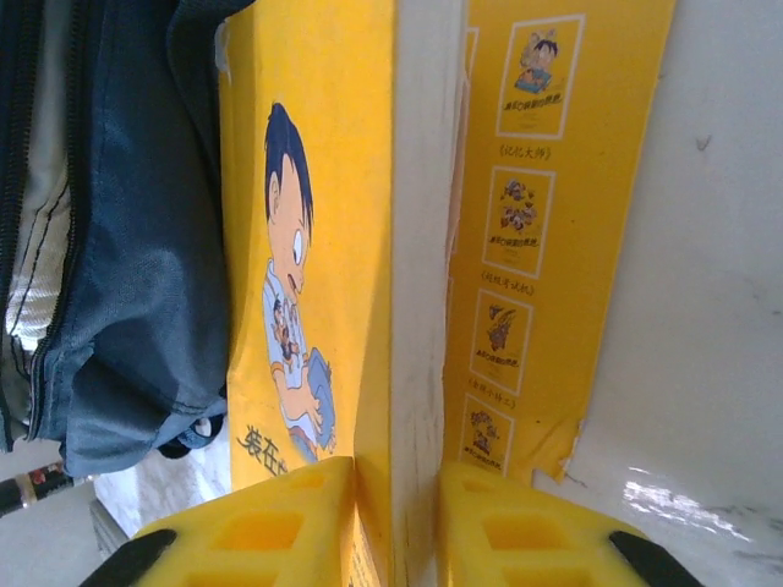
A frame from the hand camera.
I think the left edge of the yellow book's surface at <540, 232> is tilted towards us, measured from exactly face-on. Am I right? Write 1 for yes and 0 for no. 0
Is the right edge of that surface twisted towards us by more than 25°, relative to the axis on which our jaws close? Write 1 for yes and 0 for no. 1
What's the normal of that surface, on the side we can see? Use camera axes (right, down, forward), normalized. (-0.70, 0.19, -0.69)
